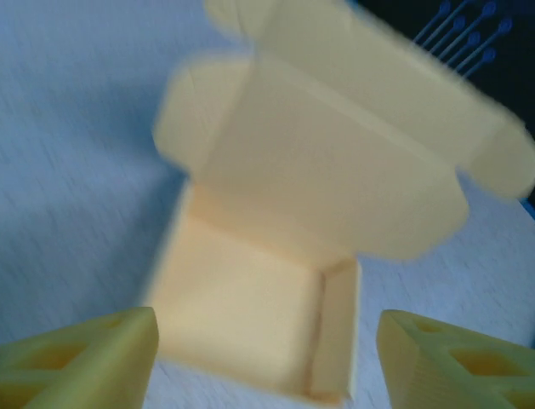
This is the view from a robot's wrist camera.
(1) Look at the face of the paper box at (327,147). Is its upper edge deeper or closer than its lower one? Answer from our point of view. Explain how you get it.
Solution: Normal (right, down, forward): x=-0.12, y=0.68, z=-0.72
Result: Closer.
